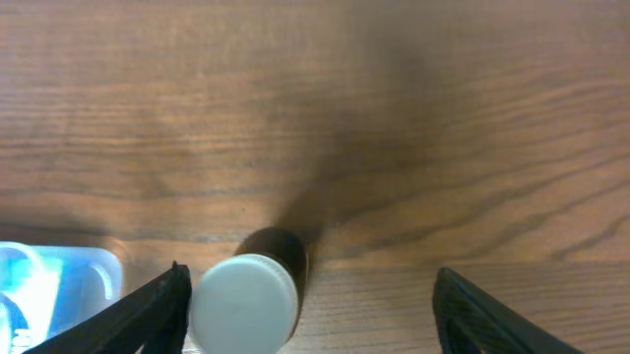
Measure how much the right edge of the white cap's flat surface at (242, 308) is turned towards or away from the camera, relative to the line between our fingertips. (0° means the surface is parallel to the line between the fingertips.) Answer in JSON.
{"direction": "towards", "degrees": 2}
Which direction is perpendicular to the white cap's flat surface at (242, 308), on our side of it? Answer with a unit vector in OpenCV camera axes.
(-0.03, -0.22, -0.97)
